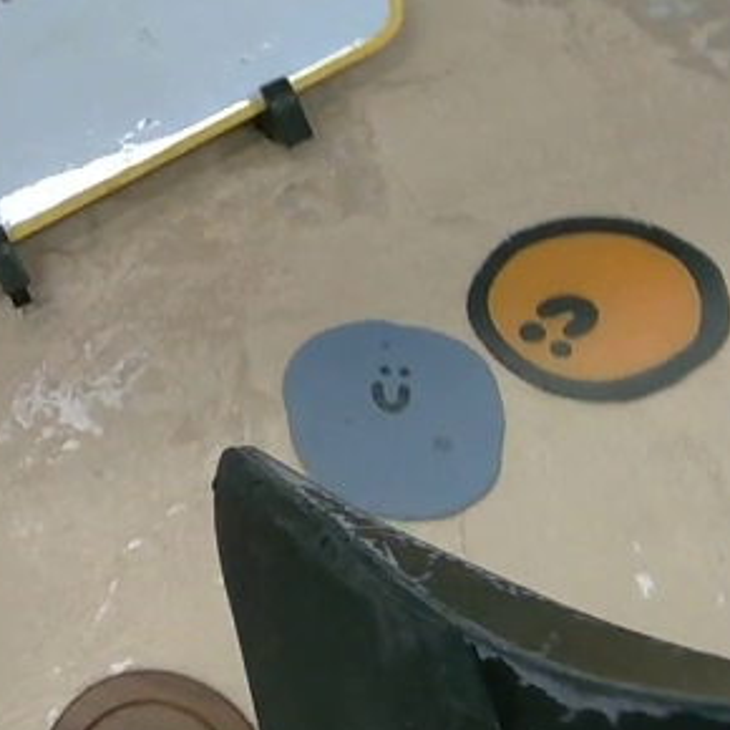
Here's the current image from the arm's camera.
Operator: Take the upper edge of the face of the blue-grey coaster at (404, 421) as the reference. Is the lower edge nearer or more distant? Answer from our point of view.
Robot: Nearer.
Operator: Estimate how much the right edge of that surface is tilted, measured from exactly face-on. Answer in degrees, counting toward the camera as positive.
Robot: -4
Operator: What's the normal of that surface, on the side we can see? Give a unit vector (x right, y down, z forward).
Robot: (0.03, -0.40, -0.91)
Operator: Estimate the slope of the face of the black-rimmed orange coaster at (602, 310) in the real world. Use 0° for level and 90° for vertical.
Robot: 0 degrees.
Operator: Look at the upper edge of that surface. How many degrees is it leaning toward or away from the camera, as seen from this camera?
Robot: 27 degrees away.
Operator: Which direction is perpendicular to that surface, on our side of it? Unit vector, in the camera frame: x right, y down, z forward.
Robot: (0.02, -0.40, -0.92)
